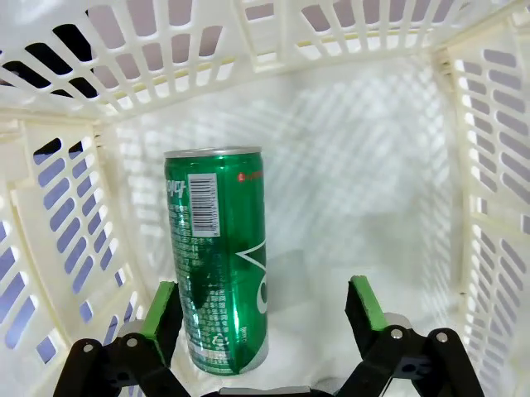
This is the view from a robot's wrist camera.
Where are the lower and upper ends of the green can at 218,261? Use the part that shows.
228,375 and 213,147
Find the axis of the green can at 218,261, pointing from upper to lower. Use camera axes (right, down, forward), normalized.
x=0.02, y=0.99, z=0.16
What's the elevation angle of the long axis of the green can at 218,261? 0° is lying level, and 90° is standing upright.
3°.
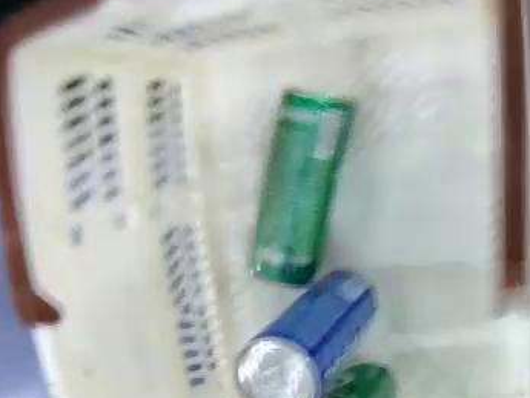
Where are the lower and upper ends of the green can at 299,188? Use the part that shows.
283,283 and 318,94
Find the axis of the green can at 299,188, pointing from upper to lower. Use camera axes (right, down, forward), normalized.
x=-0.15, y=0.96, z=0.23
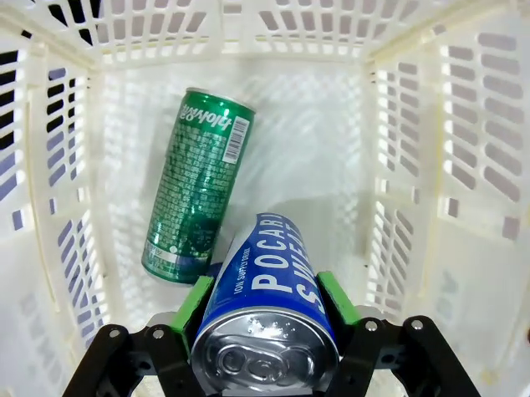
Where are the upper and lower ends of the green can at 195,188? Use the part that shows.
224,96 and 171,281
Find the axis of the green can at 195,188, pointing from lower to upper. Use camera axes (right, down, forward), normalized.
x=0.31, y=-0.94, z=-0.15
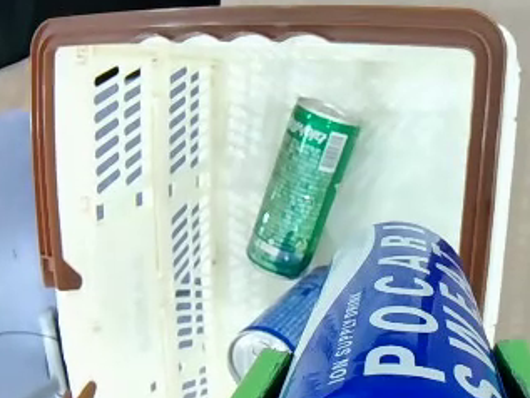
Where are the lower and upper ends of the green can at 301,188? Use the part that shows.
275,272 and 328,104
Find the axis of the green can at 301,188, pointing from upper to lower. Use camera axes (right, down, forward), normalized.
x=-0.27, y=0.90, z=0.34
